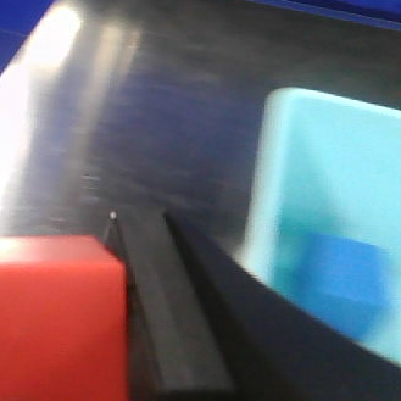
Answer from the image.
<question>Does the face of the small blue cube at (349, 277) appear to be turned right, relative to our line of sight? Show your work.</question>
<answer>Normal (right, down, forward): x=0.10, y=-0.59, z=-0.80
Result: Yes</answer>
